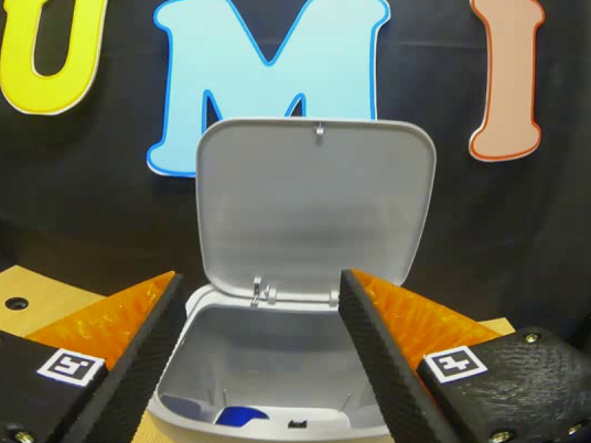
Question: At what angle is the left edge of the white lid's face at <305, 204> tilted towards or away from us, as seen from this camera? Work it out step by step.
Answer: Normal (right, down, forward): x=-0.06, y=0.52, z=-0.85
Result: Away by 2°.

